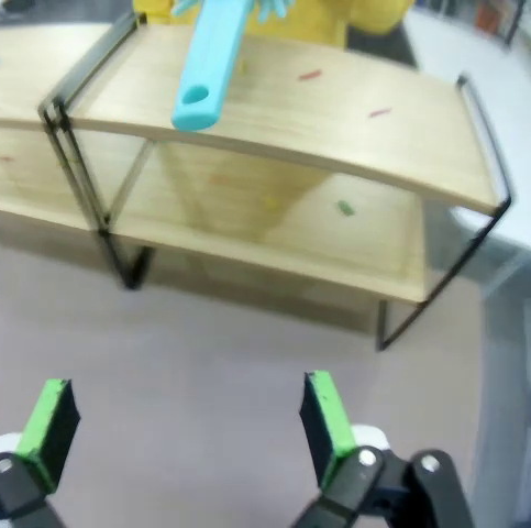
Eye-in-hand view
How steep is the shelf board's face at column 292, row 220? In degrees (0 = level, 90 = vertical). 1 deg
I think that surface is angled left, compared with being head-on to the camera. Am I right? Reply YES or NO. NO
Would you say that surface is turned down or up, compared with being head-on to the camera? Up
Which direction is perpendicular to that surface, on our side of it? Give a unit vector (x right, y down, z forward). x=0.09, y=-0.47, z=-0.88
